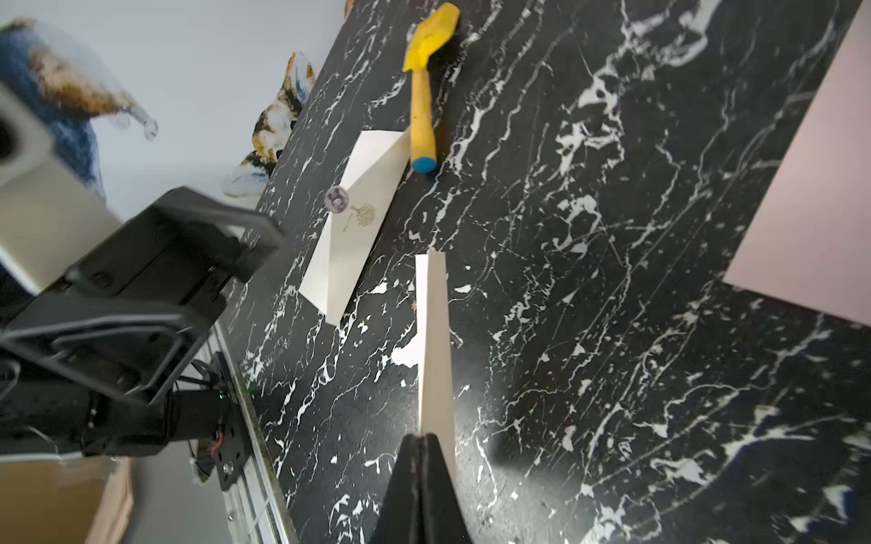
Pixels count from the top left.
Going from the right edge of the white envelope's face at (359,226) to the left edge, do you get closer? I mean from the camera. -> Yes
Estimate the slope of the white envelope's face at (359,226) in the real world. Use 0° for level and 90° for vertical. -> 75 deg
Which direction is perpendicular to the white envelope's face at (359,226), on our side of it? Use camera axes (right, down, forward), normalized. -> [0.54, 0.25, -0.81]
